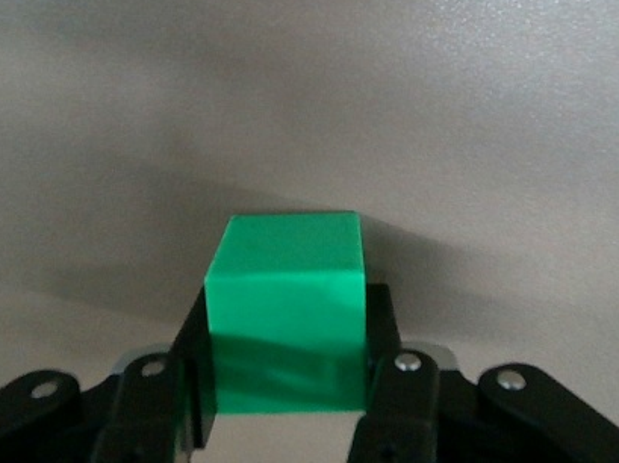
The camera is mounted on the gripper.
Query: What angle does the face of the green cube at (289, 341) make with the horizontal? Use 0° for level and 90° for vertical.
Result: 6 degrees.
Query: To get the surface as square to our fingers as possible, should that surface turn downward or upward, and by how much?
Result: 0 degrees.
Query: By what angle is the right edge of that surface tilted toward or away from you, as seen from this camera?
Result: 4 degrees toward me.
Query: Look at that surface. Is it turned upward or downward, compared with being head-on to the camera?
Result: Downward.
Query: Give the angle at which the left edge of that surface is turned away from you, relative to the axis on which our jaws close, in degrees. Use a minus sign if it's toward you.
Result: 0
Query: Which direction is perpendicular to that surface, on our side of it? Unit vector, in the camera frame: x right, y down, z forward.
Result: (-0.03, 0.33, -0.94)
